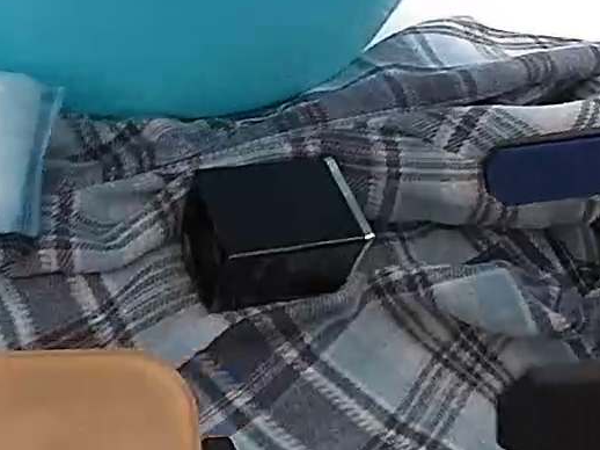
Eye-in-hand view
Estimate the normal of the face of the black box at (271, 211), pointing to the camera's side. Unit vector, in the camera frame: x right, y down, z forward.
(0.26, -0.64, -0.72)
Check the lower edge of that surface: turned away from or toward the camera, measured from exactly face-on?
Toward the camera
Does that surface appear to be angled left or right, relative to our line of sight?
Right
